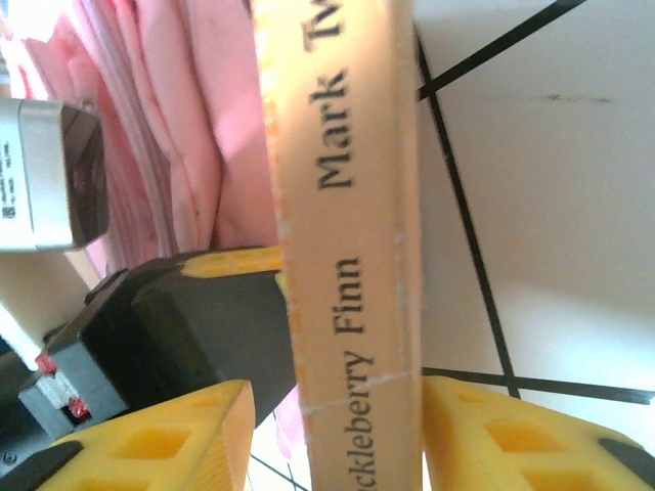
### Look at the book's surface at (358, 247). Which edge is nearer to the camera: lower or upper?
Upper

